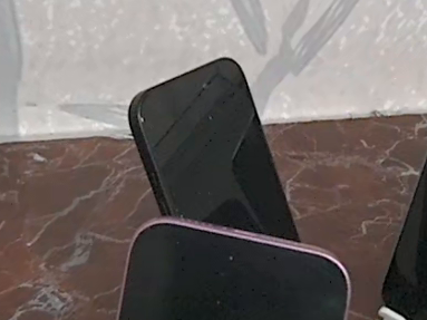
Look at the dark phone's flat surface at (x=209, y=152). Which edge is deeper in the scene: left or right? right
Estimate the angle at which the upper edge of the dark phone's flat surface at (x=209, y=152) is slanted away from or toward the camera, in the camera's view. 11° away
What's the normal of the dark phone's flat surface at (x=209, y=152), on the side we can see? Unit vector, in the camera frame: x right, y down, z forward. (0.69, -0.14, -0.71)
